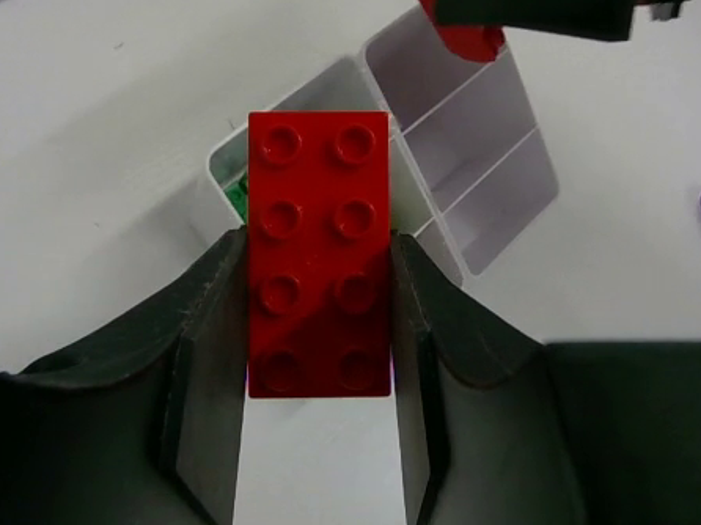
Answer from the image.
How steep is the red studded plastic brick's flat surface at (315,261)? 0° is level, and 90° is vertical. 19 degrees
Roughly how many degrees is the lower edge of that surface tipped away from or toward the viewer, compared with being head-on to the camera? away by 3 degrees
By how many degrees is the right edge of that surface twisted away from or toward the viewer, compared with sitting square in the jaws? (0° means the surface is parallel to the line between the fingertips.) away by 2 degrees
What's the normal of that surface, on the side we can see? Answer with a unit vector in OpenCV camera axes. (0.04, 0.05, -1.00)
